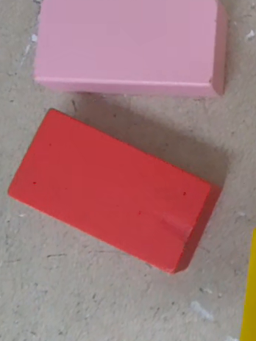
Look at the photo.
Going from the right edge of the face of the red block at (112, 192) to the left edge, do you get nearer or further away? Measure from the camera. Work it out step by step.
Normal (right, down, forward): (-0.38, -0.10, -0.92)
Result: further away
